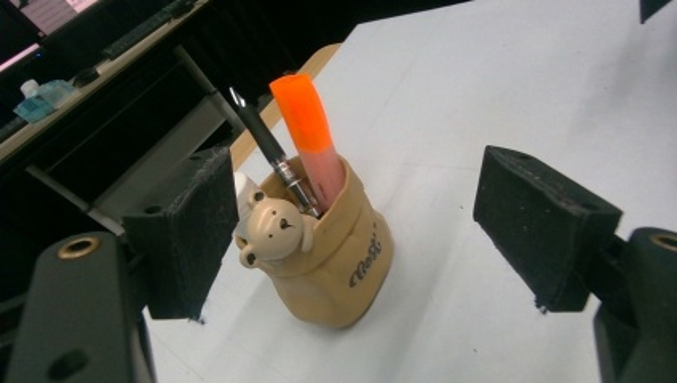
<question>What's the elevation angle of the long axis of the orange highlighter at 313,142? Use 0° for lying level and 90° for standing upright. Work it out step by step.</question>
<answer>Ends: upper 288,75; lower 337,206
Axis, lower to upper (right, down, forward): [-0.29, -0.82, -0.49]
Up: [-0.43, -0.65, -0.63]
Result: 75°</answer>
